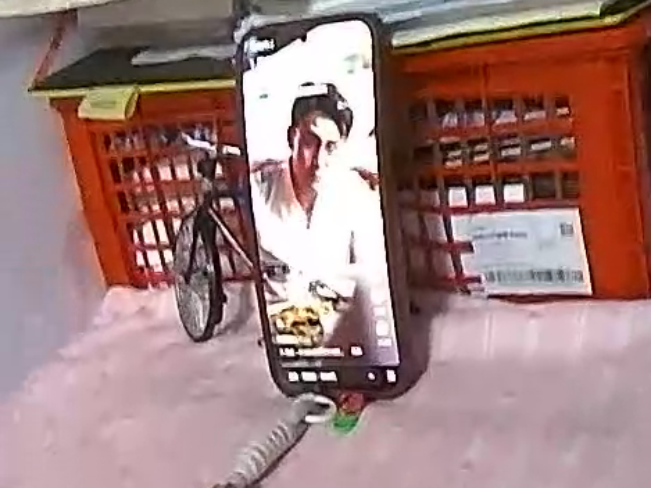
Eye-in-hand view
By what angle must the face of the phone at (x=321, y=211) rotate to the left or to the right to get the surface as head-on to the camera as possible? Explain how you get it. Normal (right, down, forward): x=-0.49, y=0.22, z=-0.84
Result: Turn it to the right by 31°
